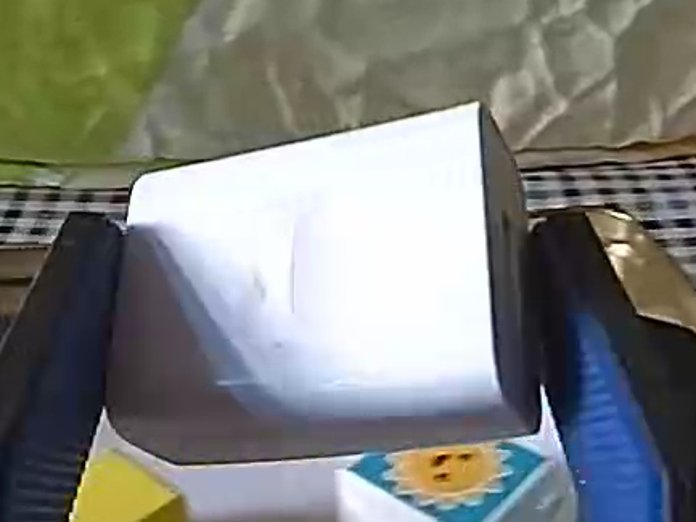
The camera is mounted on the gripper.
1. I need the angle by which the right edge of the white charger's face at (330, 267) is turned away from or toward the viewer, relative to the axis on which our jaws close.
toward by 24 degrees
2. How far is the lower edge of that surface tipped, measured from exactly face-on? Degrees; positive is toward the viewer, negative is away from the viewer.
19
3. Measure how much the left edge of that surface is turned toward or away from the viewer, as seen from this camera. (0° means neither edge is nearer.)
away by 25 degrees
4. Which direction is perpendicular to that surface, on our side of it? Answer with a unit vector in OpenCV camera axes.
x=-0.38, y=-0.31, z=-0.87
